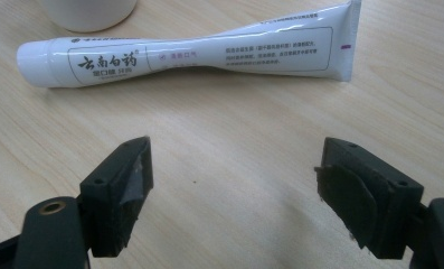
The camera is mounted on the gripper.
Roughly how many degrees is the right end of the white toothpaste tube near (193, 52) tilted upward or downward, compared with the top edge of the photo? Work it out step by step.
Ends: right (356, 40); left (18, 66)
Result: 4° upward
